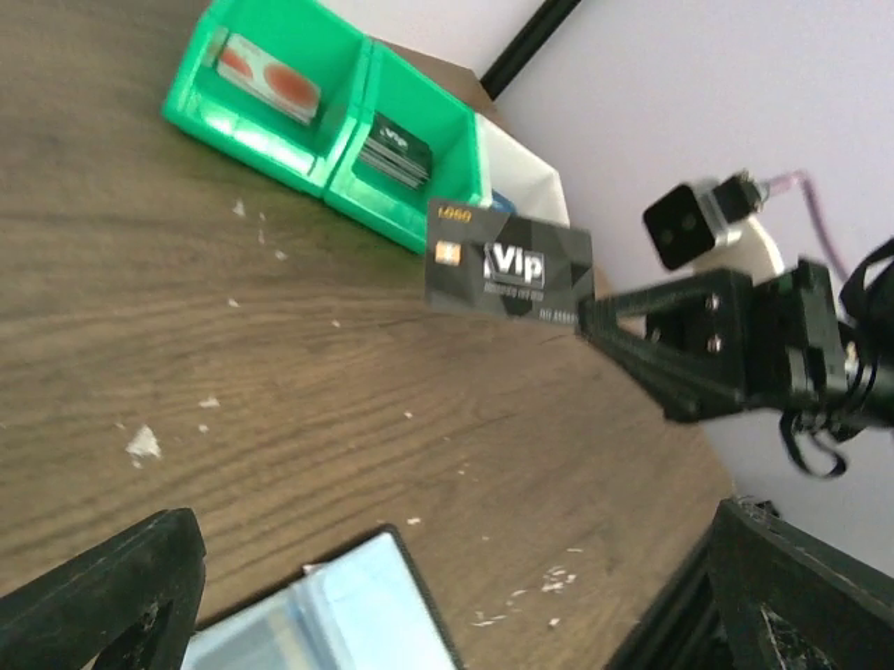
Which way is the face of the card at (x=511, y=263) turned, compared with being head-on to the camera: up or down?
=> up
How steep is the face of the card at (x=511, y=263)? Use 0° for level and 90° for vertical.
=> 29°
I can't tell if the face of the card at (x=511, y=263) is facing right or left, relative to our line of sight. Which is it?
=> right
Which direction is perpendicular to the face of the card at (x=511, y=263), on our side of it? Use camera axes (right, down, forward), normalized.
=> [0.31, -0.22, -0.93]
